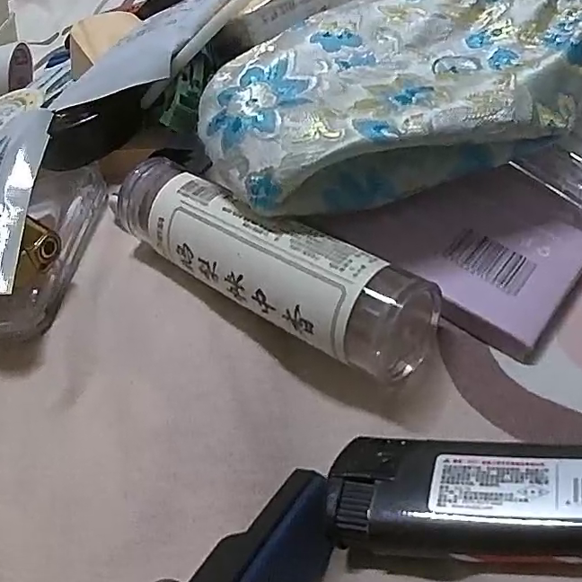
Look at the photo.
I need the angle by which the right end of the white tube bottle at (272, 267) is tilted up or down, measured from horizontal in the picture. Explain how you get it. Ends: right (428, 353); left (124, 177)
Result: Down by 30 degrees.
